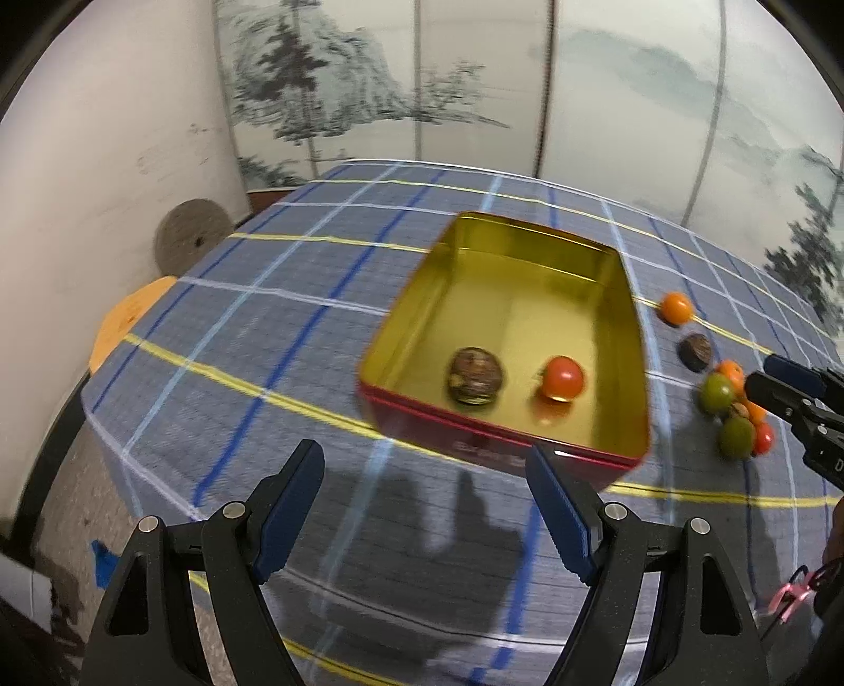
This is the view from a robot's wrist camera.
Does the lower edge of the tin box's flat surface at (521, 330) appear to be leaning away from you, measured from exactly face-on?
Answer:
no
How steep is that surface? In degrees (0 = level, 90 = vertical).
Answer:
1 deg
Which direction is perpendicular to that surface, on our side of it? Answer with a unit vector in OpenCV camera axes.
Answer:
(0.00, -0.67, -0.74)
